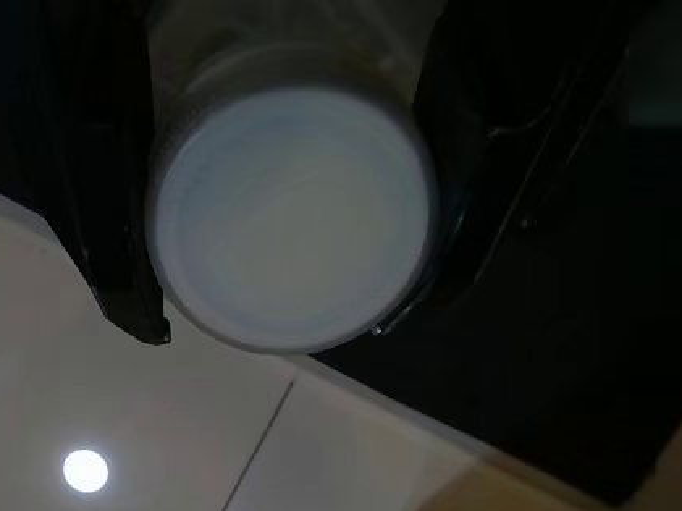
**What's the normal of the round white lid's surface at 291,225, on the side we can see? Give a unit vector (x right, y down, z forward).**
[0.16, 0.41, -0.90]

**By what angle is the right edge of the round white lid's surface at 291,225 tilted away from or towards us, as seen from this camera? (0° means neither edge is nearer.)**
away from us by 6 deg

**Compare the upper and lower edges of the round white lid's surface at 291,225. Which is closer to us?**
the upper edge

